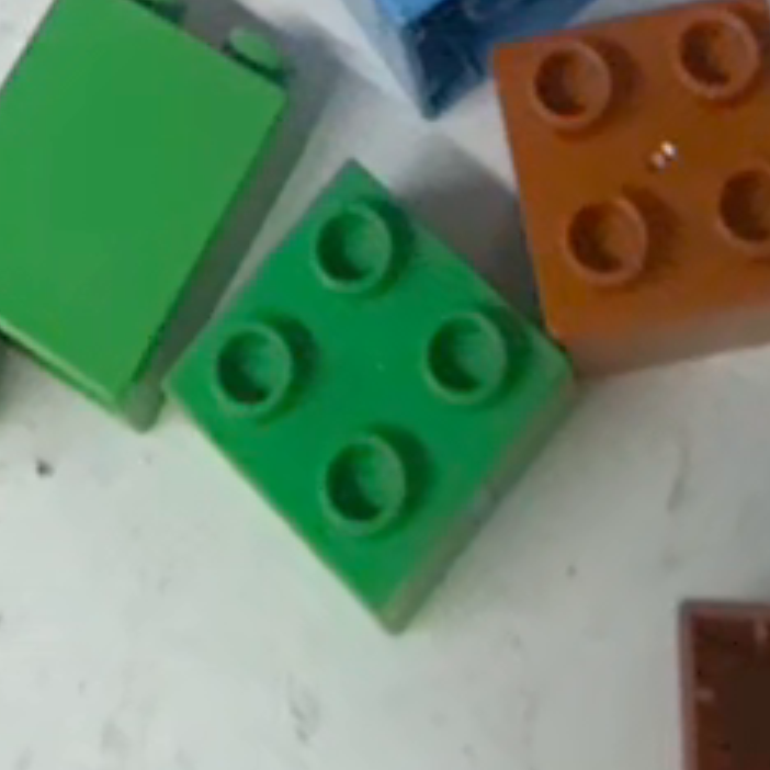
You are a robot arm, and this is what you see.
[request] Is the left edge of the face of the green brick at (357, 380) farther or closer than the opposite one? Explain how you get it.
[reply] Normal (right, down, forward): [-0.13, -0.19, -0.97]
Result: farther
